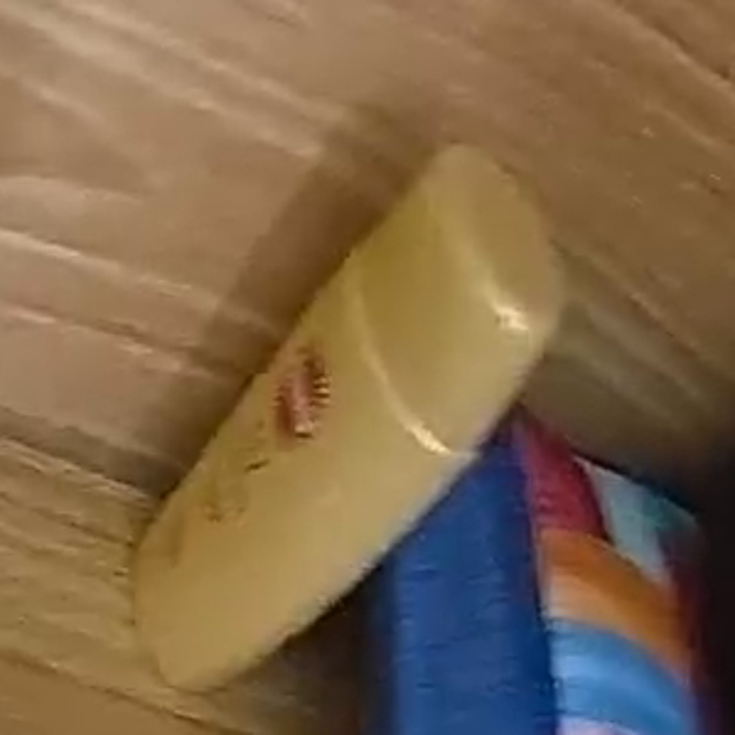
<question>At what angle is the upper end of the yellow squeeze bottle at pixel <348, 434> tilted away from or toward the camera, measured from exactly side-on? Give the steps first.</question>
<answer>Ends: upper <529, 192>; lower <147, 662>
Axis, lower to upper (right, down, forward): [0.56, -0.65, -0.51]
Result: toward by 35 degrees</answer>
